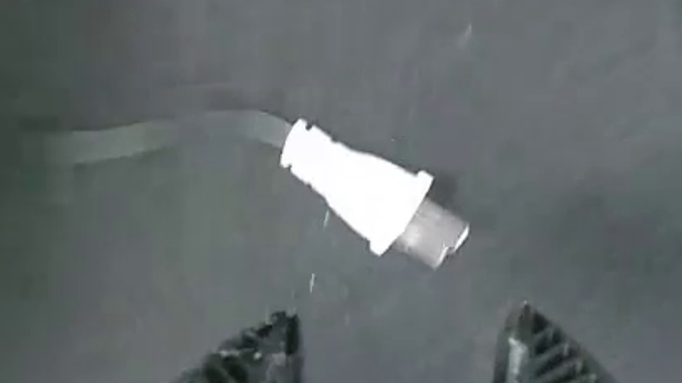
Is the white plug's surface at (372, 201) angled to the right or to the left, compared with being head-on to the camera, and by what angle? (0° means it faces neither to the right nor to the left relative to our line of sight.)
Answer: 0 deg
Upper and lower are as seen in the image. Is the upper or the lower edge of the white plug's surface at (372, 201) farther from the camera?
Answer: lower
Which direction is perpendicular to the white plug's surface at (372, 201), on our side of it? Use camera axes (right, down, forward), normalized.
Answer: [-0.03, 0.38, -0.92]
